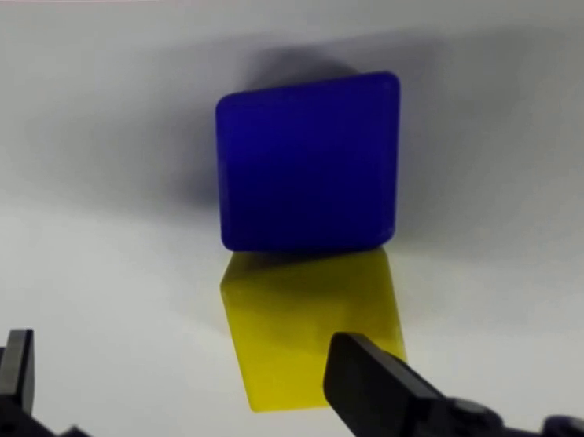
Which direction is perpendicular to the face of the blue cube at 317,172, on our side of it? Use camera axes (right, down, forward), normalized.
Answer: (0.00, 0.22, -0.98)
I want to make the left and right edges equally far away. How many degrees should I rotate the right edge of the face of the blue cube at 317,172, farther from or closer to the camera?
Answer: Turn it 2° closer to the camera.
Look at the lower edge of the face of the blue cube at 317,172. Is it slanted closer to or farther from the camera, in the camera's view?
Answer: Farther from the camera.
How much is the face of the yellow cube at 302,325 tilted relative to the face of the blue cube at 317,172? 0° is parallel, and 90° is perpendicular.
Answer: 1°.
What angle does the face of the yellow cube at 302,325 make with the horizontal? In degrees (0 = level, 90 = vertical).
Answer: 3°.
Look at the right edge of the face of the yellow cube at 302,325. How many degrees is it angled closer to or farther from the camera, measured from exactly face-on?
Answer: 1° closer to the camera.
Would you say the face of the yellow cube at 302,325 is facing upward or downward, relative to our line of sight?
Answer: Downward.
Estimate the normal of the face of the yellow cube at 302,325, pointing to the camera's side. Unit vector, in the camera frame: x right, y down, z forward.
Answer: (-0.02, 0.23, -0.97)
